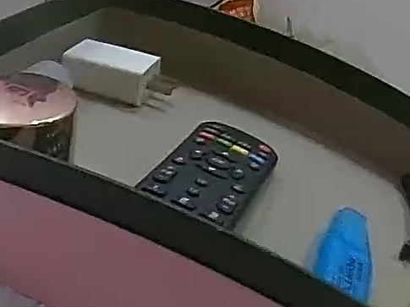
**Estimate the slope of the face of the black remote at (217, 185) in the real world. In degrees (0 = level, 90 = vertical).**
2°

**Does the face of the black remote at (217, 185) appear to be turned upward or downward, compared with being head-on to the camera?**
up

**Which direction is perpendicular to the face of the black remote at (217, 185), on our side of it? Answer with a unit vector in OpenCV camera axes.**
[0.29, -0.85, -0.45]

